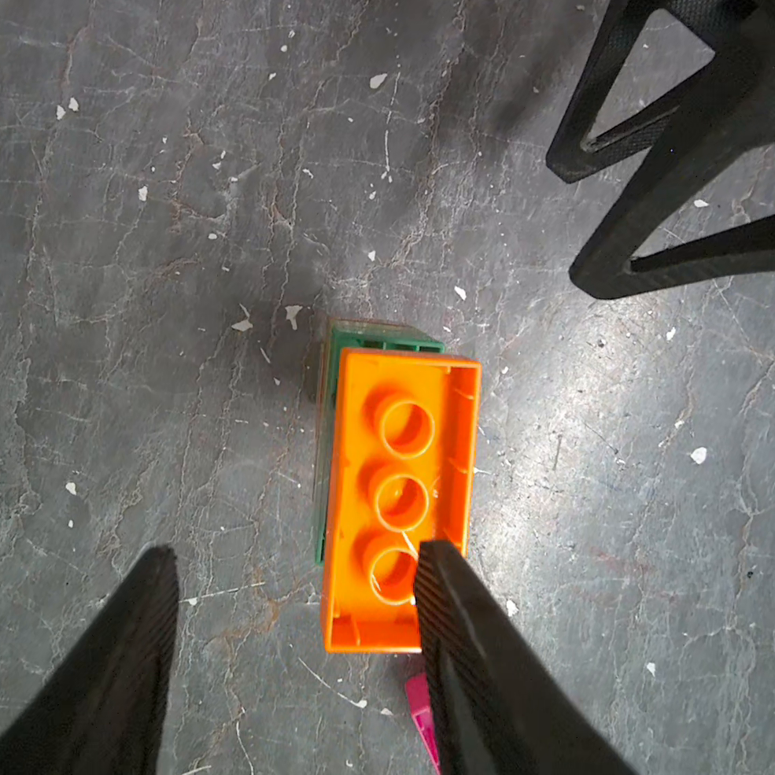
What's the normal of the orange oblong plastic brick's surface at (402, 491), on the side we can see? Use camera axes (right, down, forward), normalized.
(0.22, 0.22, -0.95)

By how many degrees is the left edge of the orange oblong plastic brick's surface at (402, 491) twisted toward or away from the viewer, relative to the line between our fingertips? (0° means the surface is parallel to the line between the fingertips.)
3 degrees toward the viewer

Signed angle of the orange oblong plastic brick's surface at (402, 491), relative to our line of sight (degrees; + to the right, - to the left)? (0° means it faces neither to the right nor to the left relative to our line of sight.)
15

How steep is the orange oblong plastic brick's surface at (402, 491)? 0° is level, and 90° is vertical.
4 degrees

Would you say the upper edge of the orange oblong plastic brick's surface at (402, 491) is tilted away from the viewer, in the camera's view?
nope

